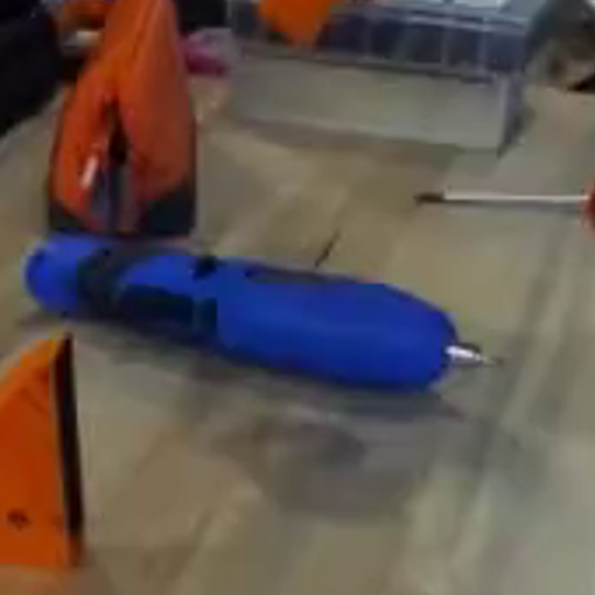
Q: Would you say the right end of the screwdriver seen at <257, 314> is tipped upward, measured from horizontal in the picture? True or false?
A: False.
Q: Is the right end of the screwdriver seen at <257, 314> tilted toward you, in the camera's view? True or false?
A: True.
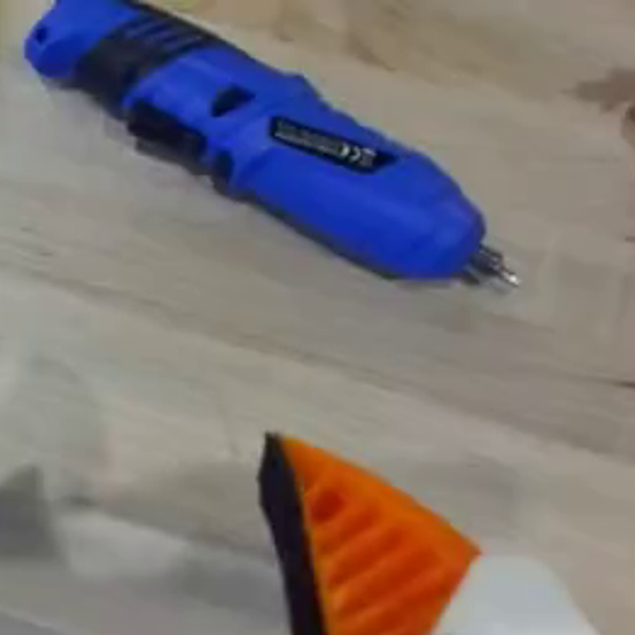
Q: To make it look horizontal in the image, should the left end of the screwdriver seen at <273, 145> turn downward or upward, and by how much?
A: Turn it down by 30°.
